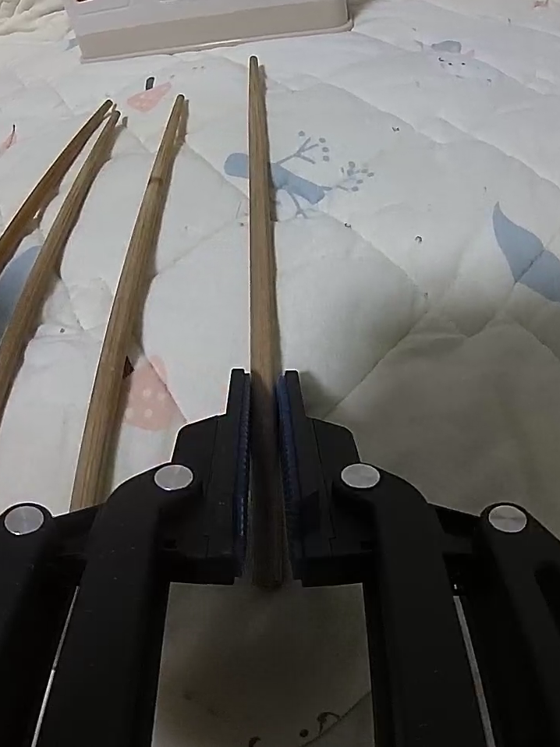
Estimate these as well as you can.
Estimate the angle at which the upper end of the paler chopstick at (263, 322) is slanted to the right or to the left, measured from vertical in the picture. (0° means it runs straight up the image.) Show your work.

Ends: upper (257, 56); lower (268, 587)
Result: 1° left

